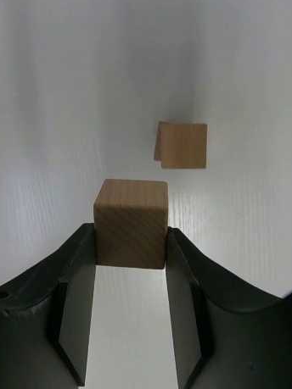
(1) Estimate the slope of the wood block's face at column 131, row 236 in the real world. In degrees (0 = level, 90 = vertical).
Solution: 9 deg
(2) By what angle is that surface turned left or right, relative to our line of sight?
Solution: 6 deg left
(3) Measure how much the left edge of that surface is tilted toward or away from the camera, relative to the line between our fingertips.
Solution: 5 deg away from the camera
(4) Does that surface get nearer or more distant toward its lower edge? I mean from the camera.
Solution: More distant
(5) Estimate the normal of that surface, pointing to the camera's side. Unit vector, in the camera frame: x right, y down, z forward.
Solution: (-0.05, 0.36, -0.93)
